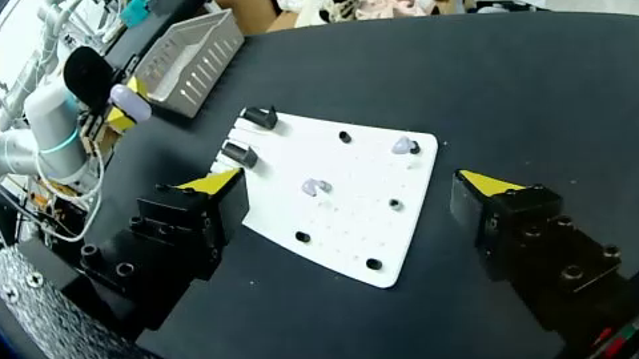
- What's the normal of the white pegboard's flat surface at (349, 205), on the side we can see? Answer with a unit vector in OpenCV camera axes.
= x=-0.47, y=-0.35, z=-0.81
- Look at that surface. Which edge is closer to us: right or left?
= the right edge
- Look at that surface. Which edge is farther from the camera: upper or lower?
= the upper edge
